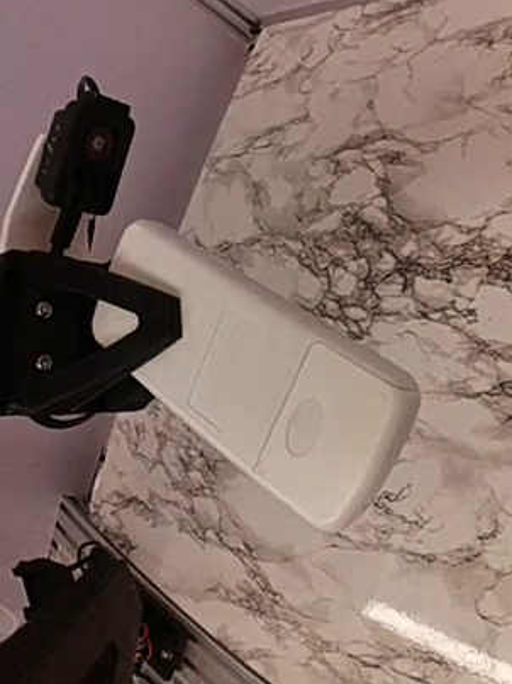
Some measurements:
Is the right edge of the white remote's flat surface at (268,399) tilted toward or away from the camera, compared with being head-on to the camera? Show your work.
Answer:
Normal (right, down, forward): (-0.60, -0.04, -0.80)
Result: Toward.
